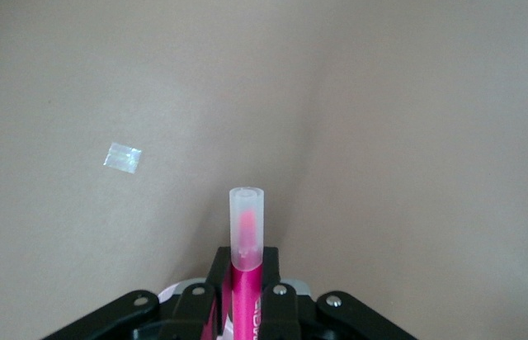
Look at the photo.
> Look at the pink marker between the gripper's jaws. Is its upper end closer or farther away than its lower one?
closer
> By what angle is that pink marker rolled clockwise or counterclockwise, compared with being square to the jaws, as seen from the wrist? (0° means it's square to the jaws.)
clockwise by 2 degrees
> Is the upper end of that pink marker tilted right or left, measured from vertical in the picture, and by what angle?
right by 1 degree
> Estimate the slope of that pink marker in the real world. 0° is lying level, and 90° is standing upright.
16 degrees
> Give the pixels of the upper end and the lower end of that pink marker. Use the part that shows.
(x=247, y=187) and (x=245, y=339)
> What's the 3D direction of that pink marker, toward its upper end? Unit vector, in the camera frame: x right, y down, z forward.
x=0.02, y=-0.97, z=-0.22
